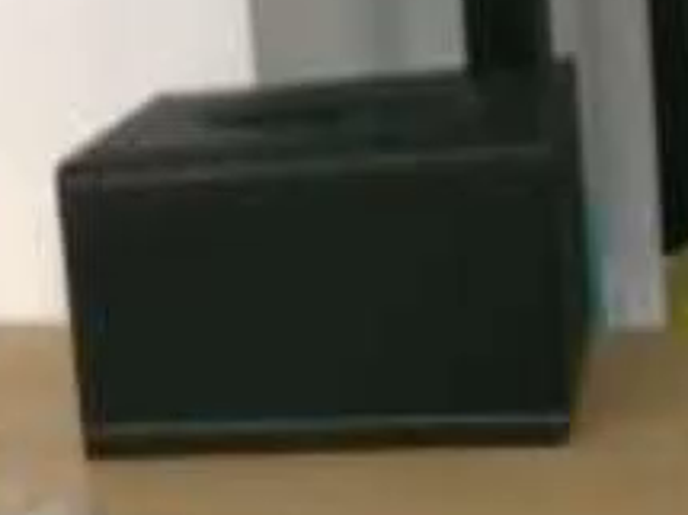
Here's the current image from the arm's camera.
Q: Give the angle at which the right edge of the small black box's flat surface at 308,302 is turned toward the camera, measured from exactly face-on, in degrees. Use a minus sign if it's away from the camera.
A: 14
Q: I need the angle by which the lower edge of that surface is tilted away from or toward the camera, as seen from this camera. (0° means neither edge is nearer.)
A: 17 degrees away.
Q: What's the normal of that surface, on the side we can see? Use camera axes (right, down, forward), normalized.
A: x=-0.21, y=0.27, z=-0.94
